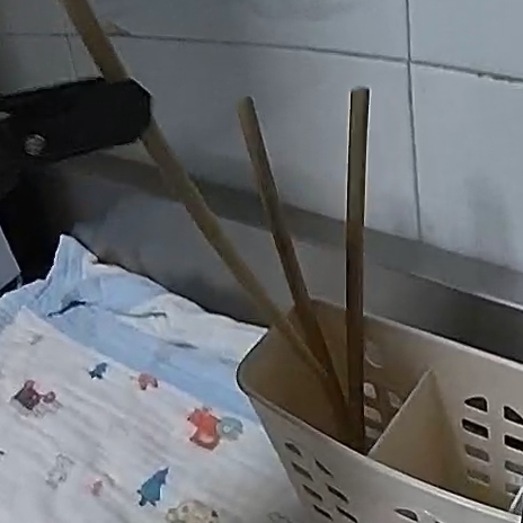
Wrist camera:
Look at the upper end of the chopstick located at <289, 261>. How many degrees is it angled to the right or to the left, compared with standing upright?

4 deg left

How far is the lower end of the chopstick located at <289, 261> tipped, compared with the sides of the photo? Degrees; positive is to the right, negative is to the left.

18

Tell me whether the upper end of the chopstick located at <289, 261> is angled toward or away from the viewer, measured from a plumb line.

away

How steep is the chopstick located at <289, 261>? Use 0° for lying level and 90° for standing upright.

67 deg

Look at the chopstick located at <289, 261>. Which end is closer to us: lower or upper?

upper

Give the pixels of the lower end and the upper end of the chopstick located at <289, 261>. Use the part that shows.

<346, 422> and <241, 98>

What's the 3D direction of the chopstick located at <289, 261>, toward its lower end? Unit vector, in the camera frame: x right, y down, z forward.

[0.33, 0.92, 0.21]

